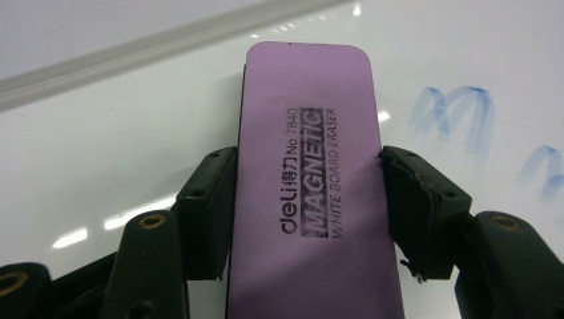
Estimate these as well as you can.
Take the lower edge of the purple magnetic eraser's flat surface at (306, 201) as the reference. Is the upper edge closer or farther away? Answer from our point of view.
Farther away.
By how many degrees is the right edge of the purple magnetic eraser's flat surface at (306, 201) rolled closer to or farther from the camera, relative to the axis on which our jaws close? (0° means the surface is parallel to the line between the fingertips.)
Farther from the camera by 3 degrees.
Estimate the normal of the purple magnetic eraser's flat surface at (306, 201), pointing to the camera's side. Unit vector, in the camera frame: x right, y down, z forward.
x=0.05, y=-0.37, z=-0.93
